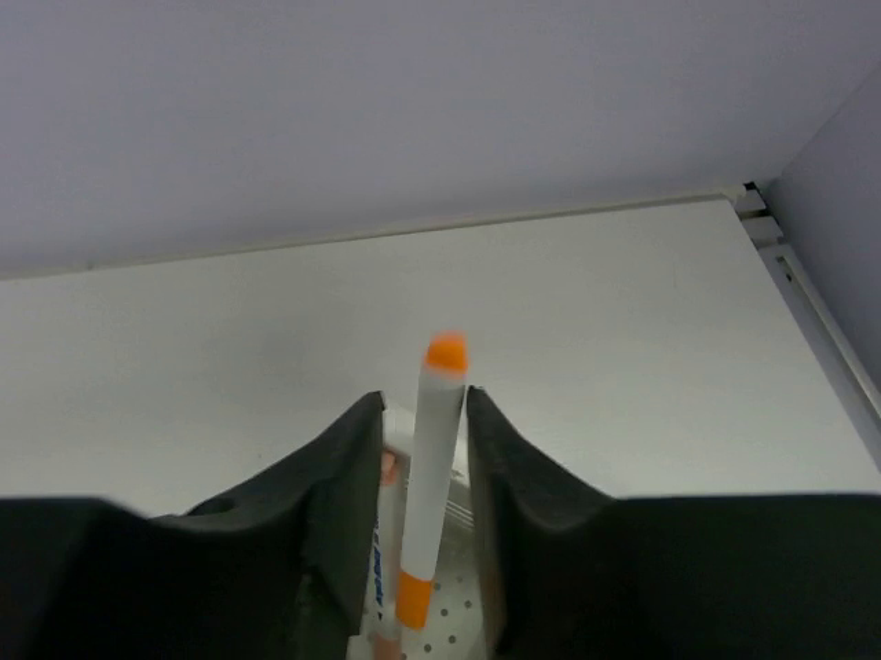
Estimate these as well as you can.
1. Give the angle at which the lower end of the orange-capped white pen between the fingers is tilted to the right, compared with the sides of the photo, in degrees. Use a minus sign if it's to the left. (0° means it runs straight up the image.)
-8
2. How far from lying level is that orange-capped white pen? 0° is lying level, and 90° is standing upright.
44°
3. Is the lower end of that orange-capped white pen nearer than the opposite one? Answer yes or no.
No
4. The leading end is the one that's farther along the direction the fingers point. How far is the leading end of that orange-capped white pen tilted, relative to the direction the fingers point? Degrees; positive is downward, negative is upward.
-55
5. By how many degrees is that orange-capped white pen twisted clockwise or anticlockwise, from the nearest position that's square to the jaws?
Clockwise by 10°
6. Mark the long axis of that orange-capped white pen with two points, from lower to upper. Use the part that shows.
(408, 641) and (451, 332)
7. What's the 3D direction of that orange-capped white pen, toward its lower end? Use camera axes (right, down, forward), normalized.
(-0.13, 0.96, 0.26)
